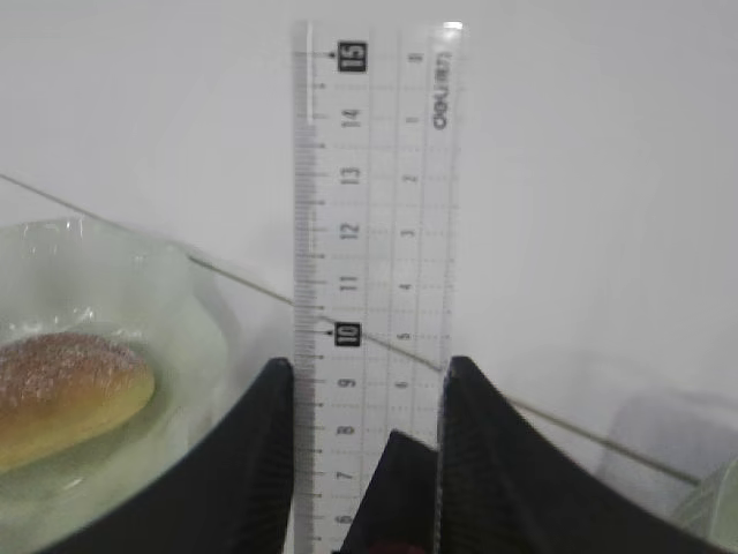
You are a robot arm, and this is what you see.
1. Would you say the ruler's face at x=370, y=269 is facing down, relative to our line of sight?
Yes
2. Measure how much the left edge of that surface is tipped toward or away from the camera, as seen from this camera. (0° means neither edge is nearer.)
Toward by 6 deg
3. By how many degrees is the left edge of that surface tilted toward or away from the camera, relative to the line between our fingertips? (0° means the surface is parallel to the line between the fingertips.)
Toward by 4 deg
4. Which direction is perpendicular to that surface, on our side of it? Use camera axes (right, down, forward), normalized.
(0.09, 0.29, -0.95)
